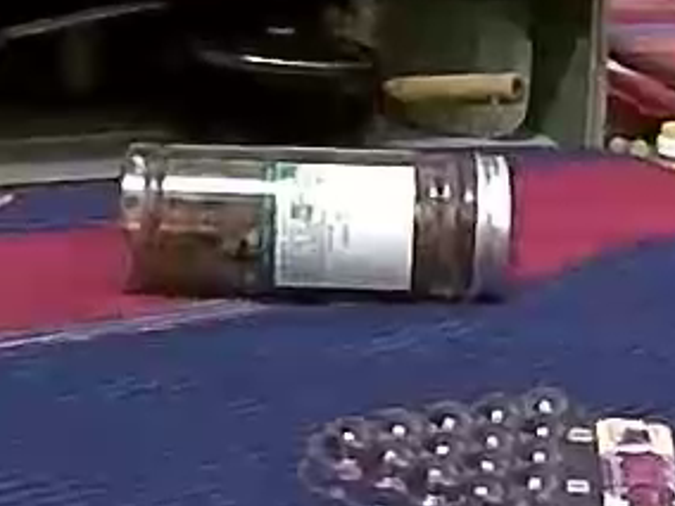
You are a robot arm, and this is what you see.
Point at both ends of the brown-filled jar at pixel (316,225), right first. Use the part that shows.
(512,231) and (119,220)
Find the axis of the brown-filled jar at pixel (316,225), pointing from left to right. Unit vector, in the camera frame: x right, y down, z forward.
x=1.00, y=0.03, z=-0.06
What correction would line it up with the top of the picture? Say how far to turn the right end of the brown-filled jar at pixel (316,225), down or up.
turn it 2° up
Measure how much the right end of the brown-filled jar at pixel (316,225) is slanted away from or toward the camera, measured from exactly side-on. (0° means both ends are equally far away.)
4° toward
